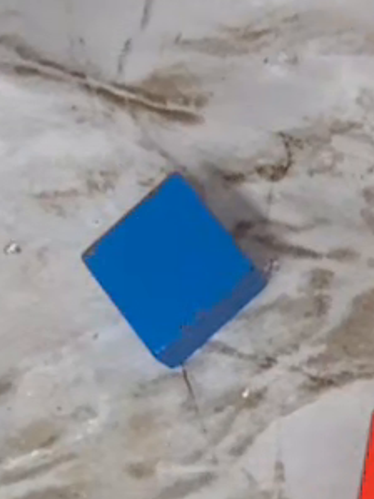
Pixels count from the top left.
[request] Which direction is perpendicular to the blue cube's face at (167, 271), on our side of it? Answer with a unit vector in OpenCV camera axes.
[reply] [-0.29, -0.25, -0.92]
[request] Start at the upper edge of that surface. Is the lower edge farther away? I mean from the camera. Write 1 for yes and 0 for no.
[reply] 0
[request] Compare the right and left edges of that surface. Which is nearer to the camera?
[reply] Right
